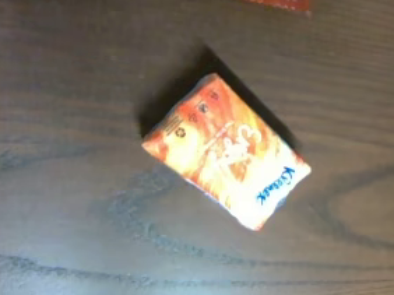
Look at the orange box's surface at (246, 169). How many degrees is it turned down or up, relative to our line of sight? 13 degrees down
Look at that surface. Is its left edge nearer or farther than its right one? nearer
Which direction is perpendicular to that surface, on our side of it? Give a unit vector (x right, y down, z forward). x=0.14, y=0.17, z=-0.98
